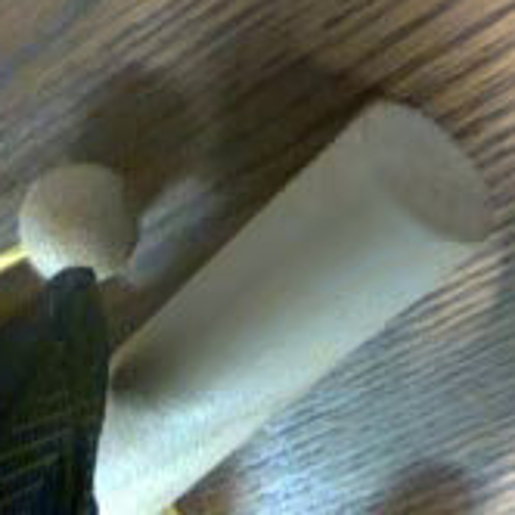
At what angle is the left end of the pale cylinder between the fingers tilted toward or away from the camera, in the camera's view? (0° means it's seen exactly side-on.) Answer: Away from the camera by 39 deg.
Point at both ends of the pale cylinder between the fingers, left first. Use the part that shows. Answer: (87, 487) and (457, 147)
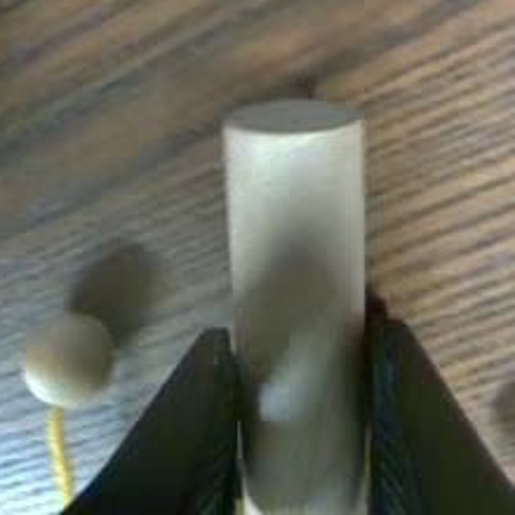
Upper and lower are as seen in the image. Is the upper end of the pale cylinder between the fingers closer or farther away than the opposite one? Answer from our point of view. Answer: Closer.
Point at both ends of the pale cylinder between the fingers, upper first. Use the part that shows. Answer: (294, 101) and (302, 511)
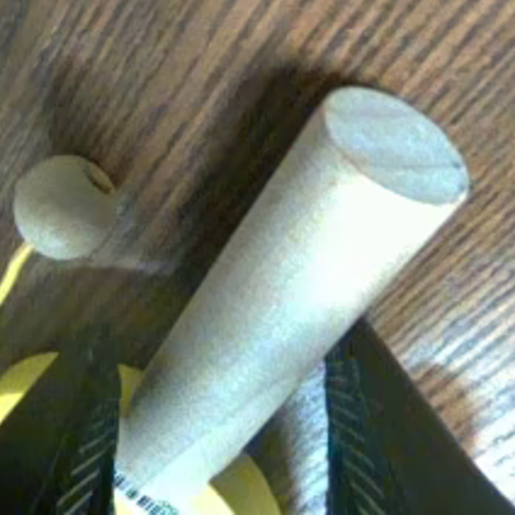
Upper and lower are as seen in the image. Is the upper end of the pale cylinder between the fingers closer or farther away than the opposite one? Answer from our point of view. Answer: Closer.
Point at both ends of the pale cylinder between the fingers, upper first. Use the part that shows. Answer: (419, 112) and (135, 485)
